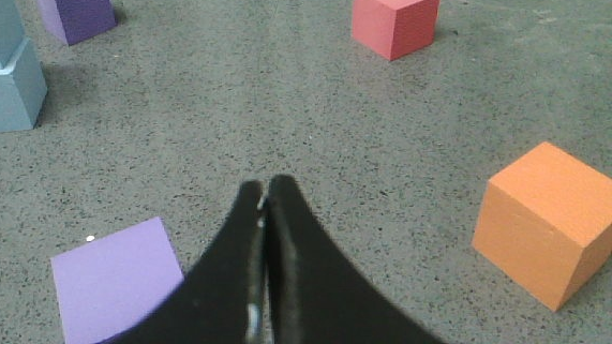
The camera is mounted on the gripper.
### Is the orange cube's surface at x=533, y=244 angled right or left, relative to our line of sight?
Left.

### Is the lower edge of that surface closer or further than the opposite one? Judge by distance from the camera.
Further.

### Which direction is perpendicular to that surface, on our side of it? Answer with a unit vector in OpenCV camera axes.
[-0.79, 0.43, -0.43]

